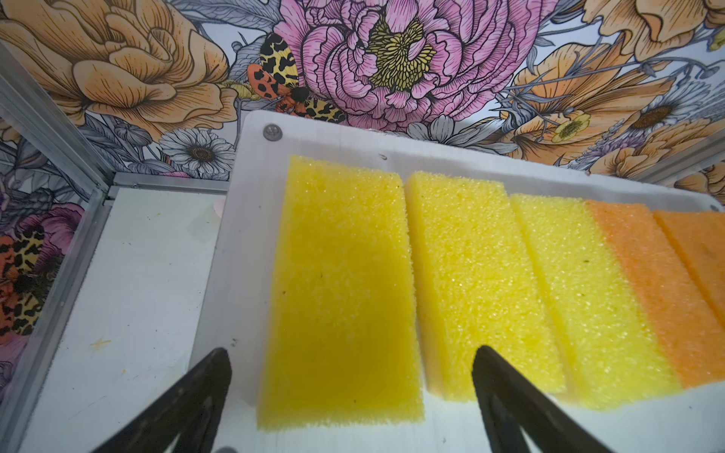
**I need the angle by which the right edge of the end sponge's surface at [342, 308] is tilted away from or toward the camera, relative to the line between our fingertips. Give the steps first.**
Normal (right, down, forward): x=0.27, y=-0.42, z=-0.87
Line between the fingertips: x=1.00, y=0.00, z=0.05
Result: Away by 13°

